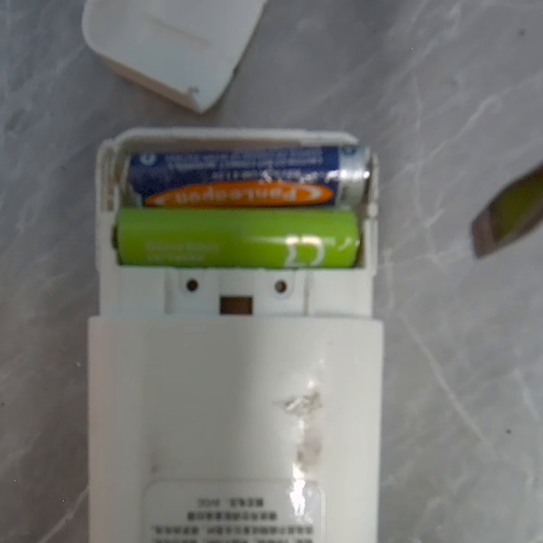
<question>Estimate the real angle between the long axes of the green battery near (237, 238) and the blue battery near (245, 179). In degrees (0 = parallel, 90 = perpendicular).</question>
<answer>1°</answer>
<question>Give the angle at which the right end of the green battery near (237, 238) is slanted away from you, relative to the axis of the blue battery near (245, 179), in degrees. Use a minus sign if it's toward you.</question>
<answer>-1</answer>
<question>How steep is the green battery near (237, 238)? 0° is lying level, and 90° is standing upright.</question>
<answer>16°</answer>
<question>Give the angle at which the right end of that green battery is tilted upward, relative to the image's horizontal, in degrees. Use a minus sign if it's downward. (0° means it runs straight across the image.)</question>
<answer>-1</answer>
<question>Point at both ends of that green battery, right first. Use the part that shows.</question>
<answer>(359, 240) and (115, 237)</answer>
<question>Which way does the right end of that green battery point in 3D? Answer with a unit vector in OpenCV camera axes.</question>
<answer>[1.00, 0.03, 0.02]</answer>
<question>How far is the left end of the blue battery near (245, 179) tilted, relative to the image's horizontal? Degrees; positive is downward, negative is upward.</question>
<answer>0</answer>
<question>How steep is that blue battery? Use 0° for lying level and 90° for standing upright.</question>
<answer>17°</answer>
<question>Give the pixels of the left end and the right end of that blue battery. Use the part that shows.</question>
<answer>(124, 179) and (369, 178)</answer>
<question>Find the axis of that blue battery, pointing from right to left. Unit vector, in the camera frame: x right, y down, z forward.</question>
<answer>[-1.00, -0.01, -0.04]</answer>
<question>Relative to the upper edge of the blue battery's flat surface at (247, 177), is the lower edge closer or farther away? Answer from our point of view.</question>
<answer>closer</answer>
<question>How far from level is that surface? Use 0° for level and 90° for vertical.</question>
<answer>18°</answer>
